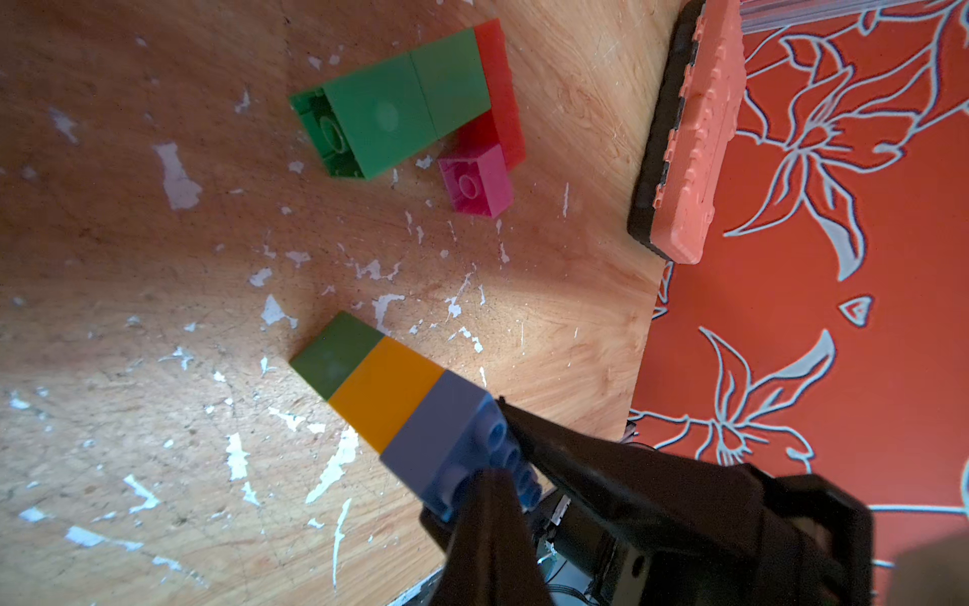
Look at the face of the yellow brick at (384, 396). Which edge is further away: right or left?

left

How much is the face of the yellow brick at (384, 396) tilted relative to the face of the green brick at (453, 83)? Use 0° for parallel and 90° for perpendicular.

89 degrees

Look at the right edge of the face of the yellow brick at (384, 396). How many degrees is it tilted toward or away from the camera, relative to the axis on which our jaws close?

toward by 21 degrees

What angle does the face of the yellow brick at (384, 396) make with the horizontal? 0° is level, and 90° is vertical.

89 degrees

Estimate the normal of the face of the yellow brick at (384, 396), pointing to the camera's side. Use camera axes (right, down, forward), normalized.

[-0.38, -0.63, -0.68]

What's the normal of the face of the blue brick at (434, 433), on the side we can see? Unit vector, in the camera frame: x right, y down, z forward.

[-0.35, -0.64, -0.68]

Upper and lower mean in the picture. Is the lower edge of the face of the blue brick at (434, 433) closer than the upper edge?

yes

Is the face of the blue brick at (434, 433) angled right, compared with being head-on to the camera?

no

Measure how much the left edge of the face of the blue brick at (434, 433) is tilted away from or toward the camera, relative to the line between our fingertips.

away by 20 degrees

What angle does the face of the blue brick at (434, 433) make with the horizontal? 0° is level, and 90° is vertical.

88 degrees

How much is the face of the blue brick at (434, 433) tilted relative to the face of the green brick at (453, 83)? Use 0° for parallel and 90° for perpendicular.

88 degrees

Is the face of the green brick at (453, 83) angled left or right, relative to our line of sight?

right

